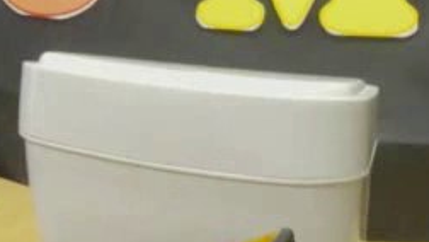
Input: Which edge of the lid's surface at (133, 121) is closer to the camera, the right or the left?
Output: Right
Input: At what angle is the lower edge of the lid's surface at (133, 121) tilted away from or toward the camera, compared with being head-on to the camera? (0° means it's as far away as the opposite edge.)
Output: 8 degrees away
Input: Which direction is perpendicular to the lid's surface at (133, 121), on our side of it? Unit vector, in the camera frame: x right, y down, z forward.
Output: x=-0.27, y=0.12, z=-0.96
